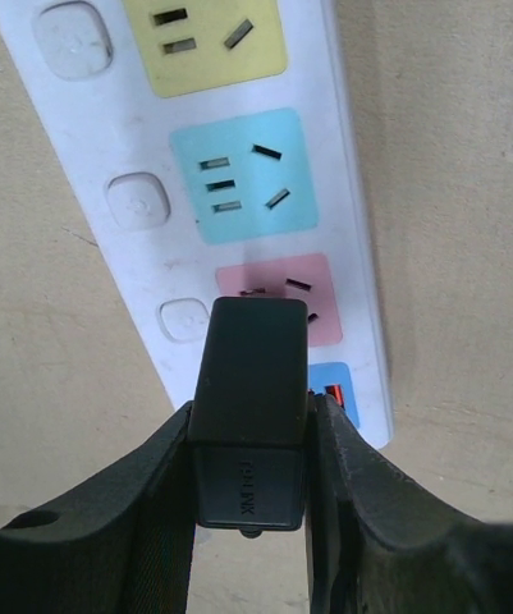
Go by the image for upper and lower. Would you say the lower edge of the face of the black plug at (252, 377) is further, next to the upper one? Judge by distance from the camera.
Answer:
Nope.
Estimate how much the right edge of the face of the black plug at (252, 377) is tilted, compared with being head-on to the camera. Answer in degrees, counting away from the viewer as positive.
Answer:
-3
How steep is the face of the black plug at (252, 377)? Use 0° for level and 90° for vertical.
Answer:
88°.
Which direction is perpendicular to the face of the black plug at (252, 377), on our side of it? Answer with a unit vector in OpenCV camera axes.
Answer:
[-0.02, -0.79, -0.61]
